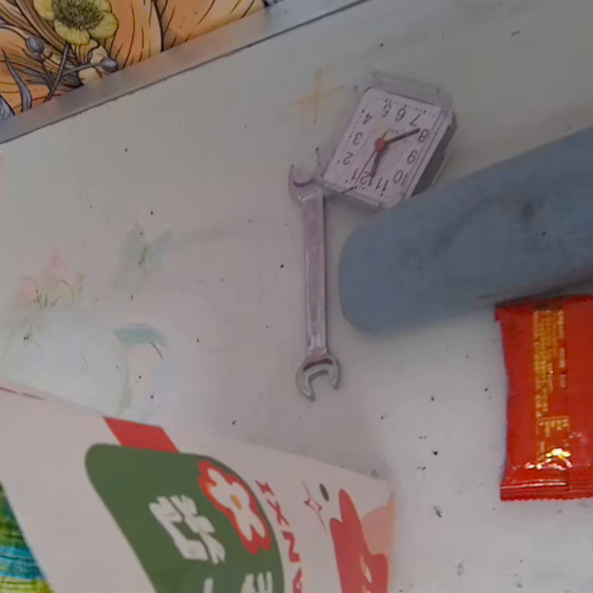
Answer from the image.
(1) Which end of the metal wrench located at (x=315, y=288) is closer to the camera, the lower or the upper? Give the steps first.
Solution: Ends: lower (x=319, y=399); upper (x=310, y=161)
Axis, upper to lower (right, down, forward): [0.07, 0.88, -0.46]
Result: the lower end
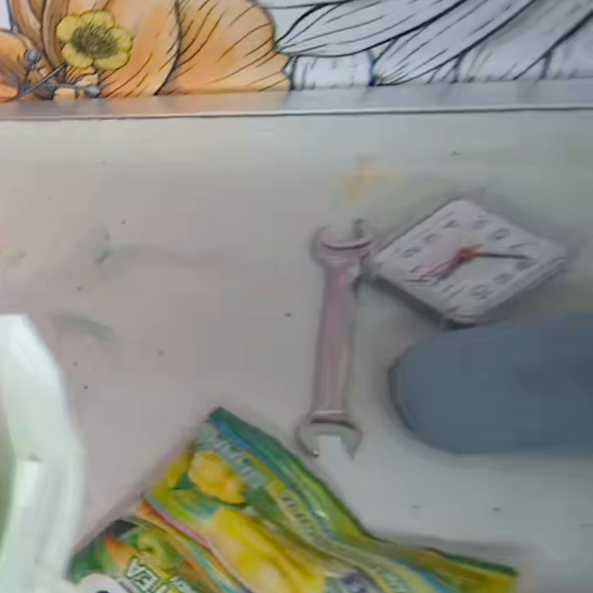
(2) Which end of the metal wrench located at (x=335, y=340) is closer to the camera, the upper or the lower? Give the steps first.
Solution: Ends: lower (x=323, y=456); upper (x=347, y=221)
Axis, upper to lower (right, down, forward): [-0.05, 0.84, -0.55]
Result: the lower end
